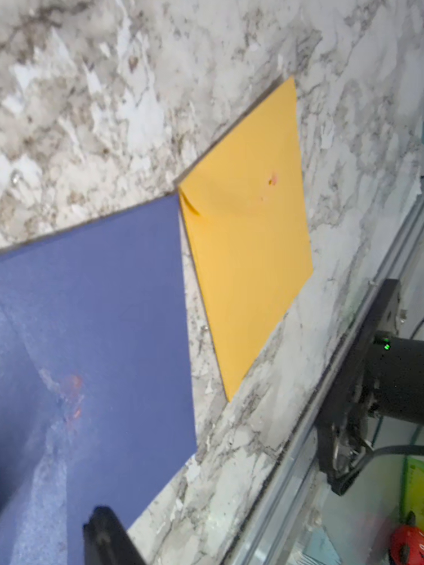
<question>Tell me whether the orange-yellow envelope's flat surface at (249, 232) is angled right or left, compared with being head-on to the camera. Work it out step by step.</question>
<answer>Normal (right, down, forward): (0.89, 0.08, -0.44)
Result: right</answer>
